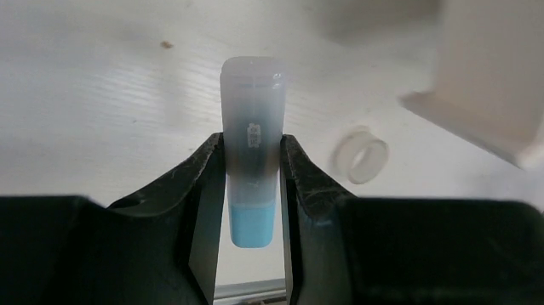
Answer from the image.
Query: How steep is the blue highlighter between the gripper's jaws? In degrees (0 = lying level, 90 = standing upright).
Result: 4 degrees
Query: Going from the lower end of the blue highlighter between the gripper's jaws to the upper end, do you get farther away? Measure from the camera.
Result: no
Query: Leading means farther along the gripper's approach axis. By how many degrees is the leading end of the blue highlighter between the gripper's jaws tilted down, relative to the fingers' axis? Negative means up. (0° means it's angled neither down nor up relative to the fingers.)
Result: -66
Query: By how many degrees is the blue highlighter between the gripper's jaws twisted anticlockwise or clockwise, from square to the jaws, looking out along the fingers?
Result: 0 degrees
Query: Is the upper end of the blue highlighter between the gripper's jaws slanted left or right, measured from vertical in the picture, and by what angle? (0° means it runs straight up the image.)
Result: 1 degree left
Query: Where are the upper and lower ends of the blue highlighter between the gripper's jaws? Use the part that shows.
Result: column 248, row 57 and column 252, row 247
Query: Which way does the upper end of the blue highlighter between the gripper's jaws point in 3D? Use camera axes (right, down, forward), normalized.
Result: (0.01, -0.82, -0.58)
